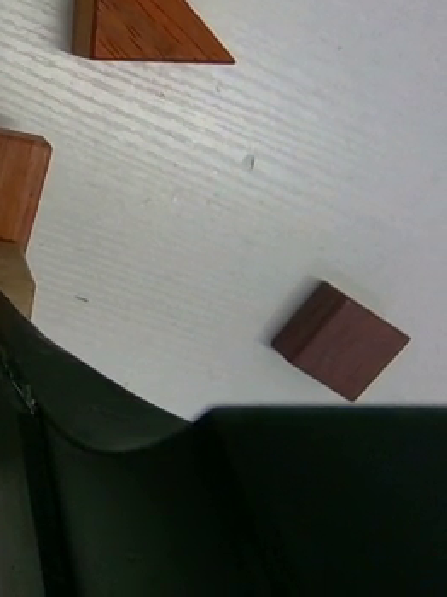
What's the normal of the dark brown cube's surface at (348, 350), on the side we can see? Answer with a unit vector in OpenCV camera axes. [0.33, 0.37, -0.87]
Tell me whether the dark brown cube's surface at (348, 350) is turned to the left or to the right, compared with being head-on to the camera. to the right
